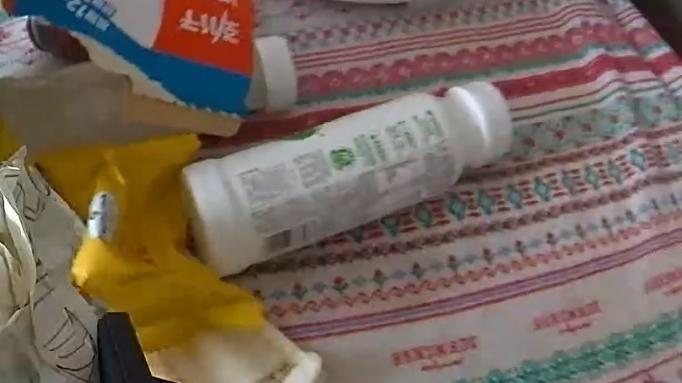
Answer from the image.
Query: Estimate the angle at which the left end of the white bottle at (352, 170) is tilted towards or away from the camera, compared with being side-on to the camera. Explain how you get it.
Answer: Ends: left (191, 229); right (507, 106)
Axis, right to left (right, down, forward): [-0.88, 0.32, -0.35]
Result: 24 deg towards
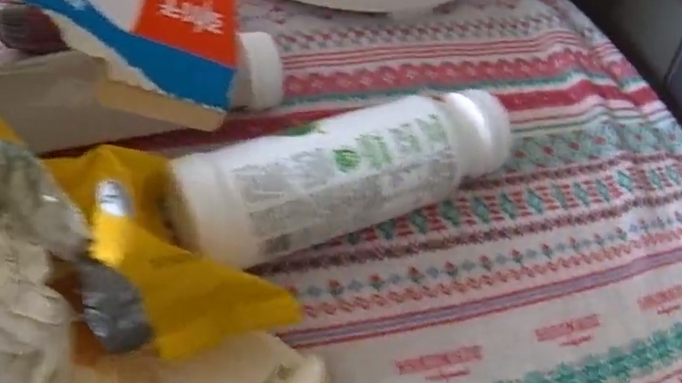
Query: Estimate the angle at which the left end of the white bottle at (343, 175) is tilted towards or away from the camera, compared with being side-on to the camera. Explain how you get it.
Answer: Ends: left (174, 231); right (508, 119)
Axis, right to left (right, down, forward): [-0.85, 0.29, -0.45]
Result: 30 deg towards
